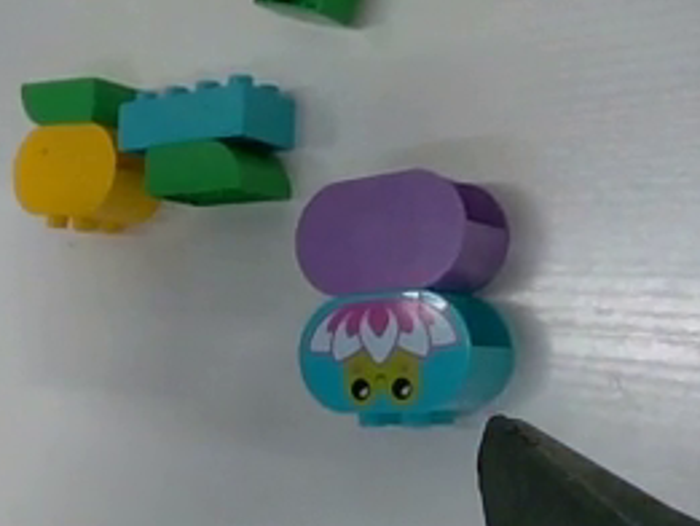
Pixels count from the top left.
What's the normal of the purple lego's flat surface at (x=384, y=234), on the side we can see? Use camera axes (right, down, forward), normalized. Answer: (-0.53, -0.09, -0.84)
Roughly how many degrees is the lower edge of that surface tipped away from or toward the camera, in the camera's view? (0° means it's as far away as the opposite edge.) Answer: Toward the camera by 8°.
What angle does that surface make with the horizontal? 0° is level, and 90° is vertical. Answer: 1°.
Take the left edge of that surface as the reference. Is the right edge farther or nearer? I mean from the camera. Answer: Nearer.
